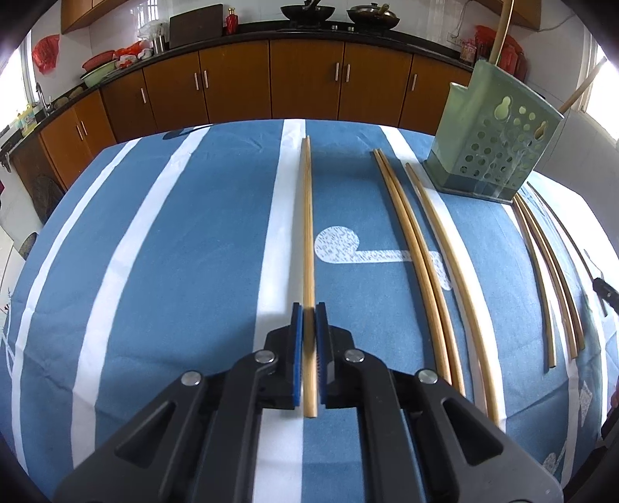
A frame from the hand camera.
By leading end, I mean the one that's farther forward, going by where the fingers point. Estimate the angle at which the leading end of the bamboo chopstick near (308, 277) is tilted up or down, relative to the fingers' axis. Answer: up by 38°
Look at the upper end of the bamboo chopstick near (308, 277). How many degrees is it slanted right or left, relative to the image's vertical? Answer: left by 1°
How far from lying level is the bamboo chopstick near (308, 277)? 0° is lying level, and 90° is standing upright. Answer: 1°
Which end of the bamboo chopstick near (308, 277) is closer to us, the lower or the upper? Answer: lower
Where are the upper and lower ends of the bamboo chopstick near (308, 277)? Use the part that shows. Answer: (306, 136) and (310, 417)
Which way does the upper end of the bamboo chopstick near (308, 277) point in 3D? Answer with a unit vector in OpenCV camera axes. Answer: [-0.01, -0.80, 0.60]
